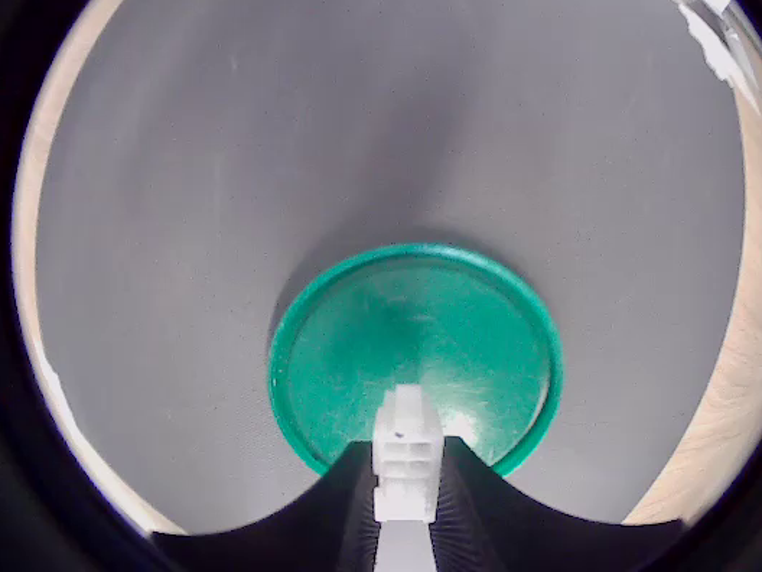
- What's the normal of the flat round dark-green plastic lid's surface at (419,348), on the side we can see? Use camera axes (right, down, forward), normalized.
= (-0.05, 0.09, -1.00)
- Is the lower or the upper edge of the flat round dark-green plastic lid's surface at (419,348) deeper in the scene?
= Lower.
